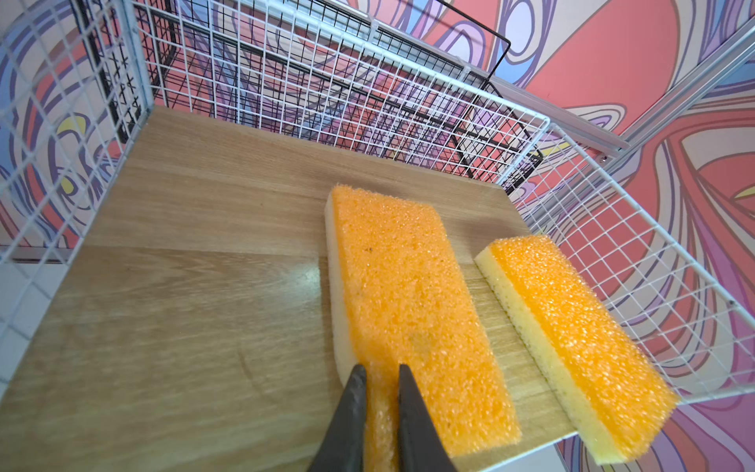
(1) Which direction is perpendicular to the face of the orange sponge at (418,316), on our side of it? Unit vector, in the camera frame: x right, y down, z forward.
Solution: x=0.43, y=-0.60, z=-0.68
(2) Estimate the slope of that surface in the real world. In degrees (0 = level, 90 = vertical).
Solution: 3°
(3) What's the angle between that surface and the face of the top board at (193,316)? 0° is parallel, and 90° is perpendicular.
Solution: 3°
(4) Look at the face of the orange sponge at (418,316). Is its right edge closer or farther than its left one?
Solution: farther
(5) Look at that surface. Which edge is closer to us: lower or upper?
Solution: the lower edge
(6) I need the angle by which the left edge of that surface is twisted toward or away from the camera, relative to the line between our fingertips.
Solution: 25° toward the camera
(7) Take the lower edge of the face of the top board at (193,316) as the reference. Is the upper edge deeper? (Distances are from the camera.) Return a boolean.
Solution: true
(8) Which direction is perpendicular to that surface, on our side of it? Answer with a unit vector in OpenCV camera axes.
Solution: x=0.38, y=-0.61, z=-0.69
